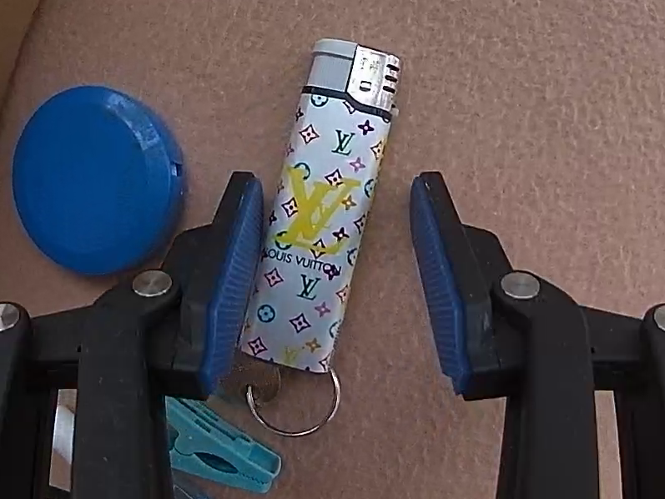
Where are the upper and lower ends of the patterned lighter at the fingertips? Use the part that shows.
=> (362, 45) and (271, 398)
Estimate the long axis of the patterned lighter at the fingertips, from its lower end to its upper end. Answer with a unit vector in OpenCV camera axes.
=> (0.24, -0.96, -0.16)
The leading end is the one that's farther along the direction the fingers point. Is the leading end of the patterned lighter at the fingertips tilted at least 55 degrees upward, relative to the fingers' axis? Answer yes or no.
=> Yes.
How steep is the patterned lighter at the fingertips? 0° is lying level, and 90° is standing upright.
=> 3 degrees.
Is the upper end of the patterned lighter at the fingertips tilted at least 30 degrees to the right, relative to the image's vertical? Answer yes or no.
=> No.
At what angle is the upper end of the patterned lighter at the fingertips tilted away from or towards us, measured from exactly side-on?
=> 8 degrees towards.
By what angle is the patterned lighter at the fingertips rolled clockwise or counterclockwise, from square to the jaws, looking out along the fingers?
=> 16 degrees CW.
